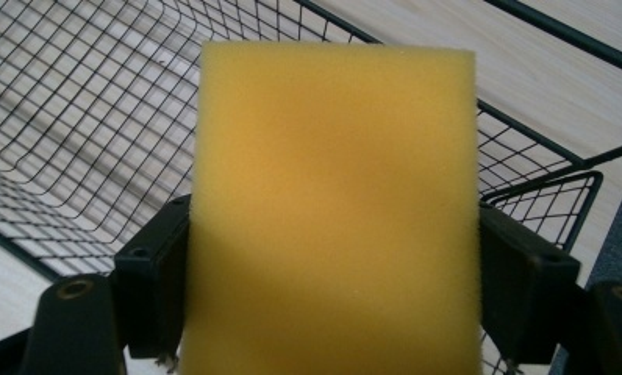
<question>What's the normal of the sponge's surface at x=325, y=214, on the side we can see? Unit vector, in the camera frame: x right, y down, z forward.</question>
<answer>[0.07, -0.04, -1.00]</answer>
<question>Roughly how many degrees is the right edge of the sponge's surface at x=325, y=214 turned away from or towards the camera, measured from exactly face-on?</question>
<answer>6° away</answer>
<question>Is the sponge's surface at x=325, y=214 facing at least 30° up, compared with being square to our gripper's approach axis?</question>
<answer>no</answer>
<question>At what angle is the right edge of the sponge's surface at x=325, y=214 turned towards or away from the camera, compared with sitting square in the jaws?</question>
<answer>0°</answer>
